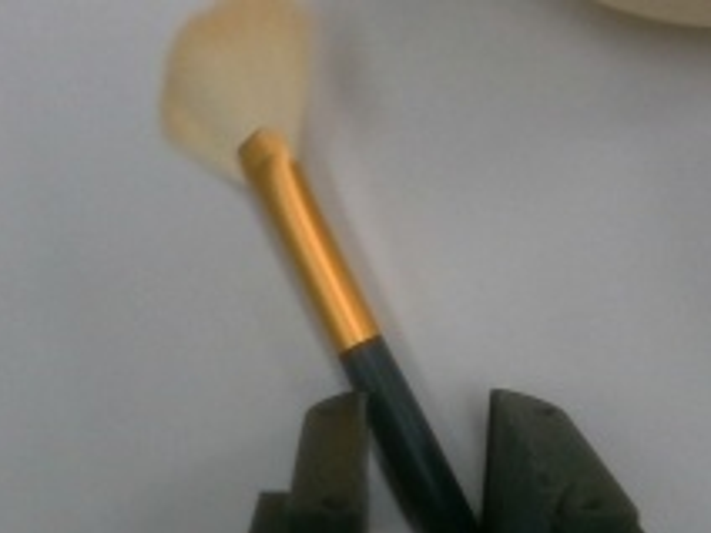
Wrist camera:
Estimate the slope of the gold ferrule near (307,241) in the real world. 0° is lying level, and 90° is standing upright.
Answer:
1 degree
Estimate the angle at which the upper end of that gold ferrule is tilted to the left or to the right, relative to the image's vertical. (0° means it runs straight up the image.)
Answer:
26 degrees left
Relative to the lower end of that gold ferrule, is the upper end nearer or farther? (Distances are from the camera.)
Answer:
Farther
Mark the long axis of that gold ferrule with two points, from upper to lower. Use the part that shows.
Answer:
(254,133) and (357,343)
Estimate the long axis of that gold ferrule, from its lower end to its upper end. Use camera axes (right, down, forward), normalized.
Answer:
(-0.44, -0.87, 0.24)
